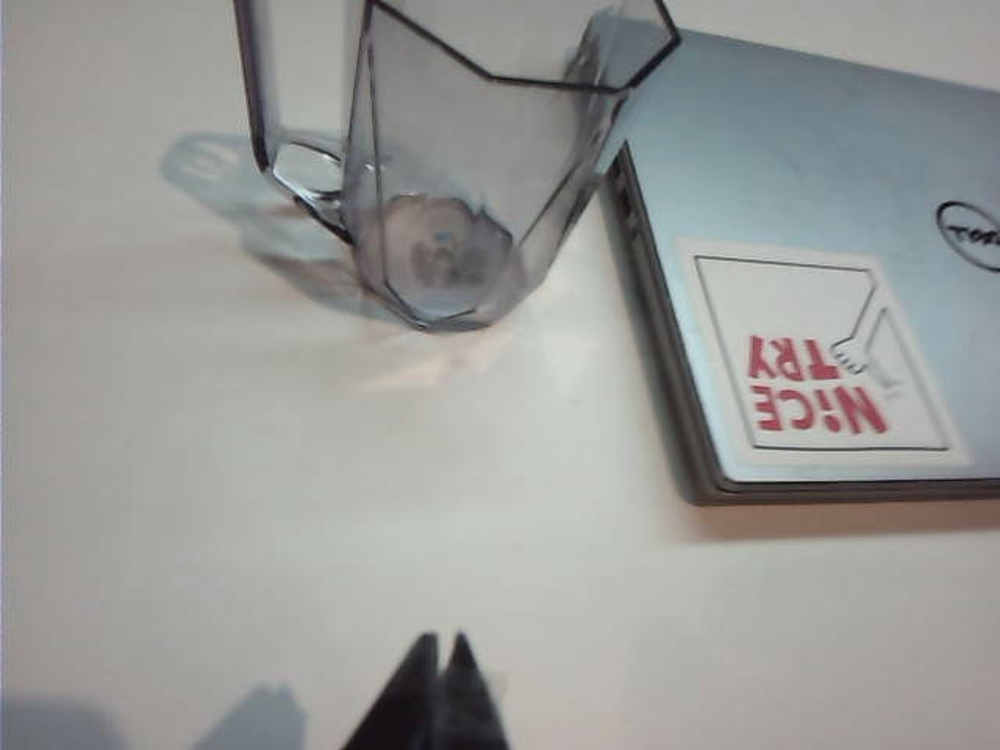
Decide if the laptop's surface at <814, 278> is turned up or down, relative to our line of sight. Up
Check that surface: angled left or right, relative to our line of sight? Right
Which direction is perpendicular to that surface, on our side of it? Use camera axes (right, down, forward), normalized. x=0.25, y=-0.50, z=-0.83
